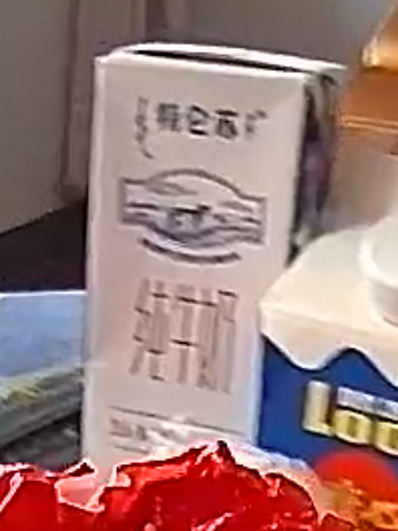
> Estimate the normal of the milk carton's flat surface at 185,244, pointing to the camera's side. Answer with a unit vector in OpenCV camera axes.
x=-0.35, y=0.24, z=-0.91
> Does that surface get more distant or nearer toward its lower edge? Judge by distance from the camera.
more distant
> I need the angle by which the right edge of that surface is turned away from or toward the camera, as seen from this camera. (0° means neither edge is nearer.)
22° toward the camera
